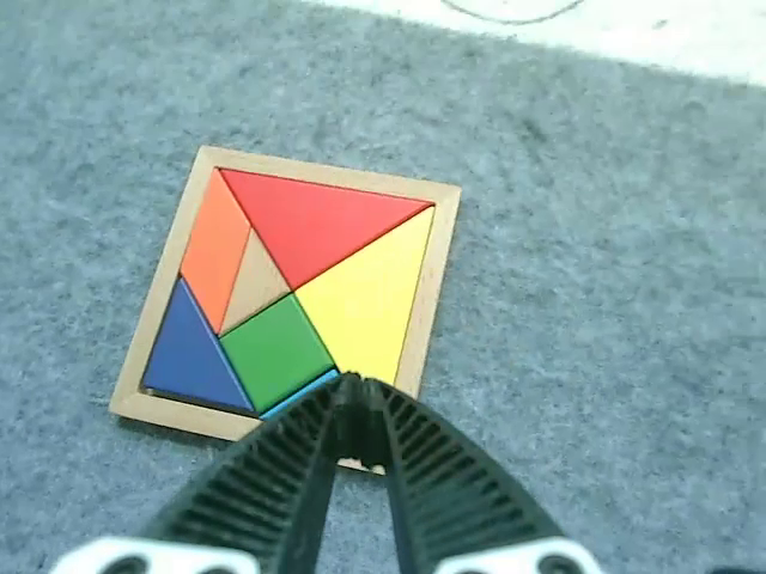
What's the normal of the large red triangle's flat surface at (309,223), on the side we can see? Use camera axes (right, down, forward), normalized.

(-0.10, -0.29, -0.95)

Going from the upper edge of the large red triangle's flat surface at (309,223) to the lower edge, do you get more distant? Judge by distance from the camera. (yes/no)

no

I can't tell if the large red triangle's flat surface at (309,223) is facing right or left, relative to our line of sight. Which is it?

left

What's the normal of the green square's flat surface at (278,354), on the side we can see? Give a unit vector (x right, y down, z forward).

(-0.10, -0.25, -0.96)

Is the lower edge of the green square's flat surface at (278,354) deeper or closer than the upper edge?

closer

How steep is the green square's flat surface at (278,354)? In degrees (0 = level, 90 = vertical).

1°

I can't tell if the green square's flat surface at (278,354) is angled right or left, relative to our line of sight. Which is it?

left

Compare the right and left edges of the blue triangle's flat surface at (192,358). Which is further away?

left

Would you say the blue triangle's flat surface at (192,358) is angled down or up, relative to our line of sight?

up

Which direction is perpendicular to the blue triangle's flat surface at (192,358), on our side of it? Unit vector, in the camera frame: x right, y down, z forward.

(-0.11, -0.25, -0.96)

